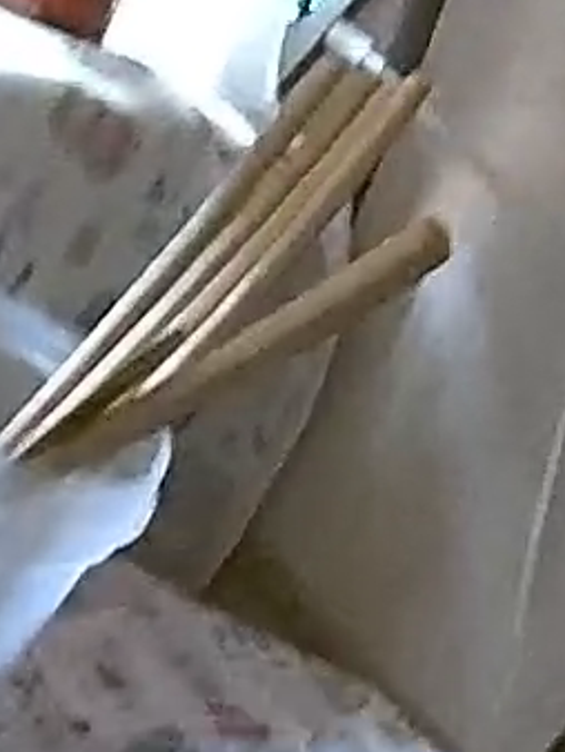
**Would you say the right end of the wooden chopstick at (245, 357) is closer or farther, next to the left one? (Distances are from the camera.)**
Closer

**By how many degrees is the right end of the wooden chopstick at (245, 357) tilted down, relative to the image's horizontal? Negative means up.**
-30

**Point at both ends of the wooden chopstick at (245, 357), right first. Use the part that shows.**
(448, 233) and (33, 470)

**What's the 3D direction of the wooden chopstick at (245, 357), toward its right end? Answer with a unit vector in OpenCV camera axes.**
(0.64, -0.30, -0.71)

